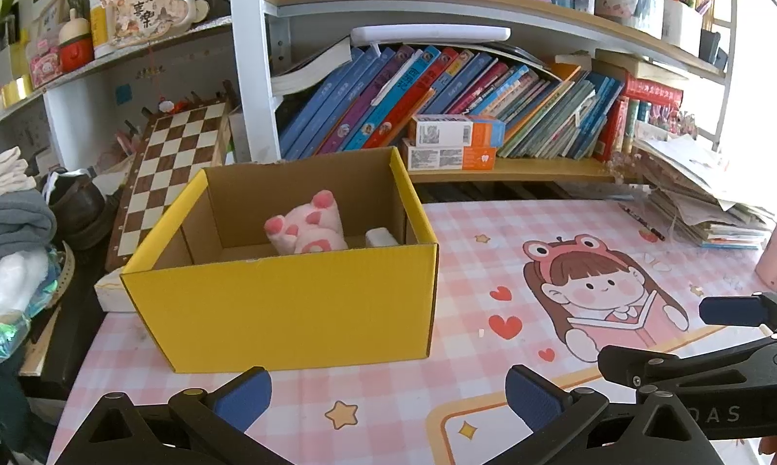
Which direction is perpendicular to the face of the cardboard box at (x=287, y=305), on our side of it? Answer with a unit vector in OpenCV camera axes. x=0.11, y=0.51, z=-0.85
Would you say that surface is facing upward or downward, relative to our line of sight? down
